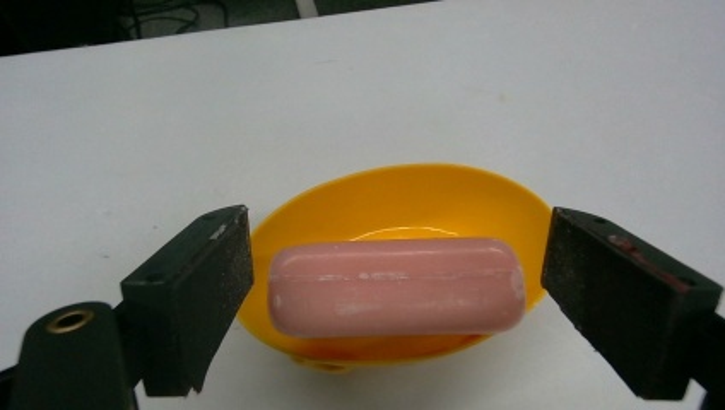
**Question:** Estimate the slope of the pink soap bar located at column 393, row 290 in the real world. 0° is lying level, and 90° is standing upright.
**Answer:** 2 degrees

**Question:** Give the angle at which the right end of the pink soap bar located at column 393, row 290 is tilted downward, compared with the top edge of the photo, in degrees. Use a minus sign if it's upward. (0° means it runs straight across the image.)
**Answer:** 0

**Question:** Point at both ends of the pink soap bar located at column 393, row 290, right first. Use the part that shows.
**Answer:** column 523, row 289 and column 268, row 290

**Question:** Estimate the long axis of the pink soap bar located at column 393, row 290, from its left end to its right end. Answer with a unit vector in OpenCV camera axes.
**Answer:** [1.00, 0.00, 0.01]

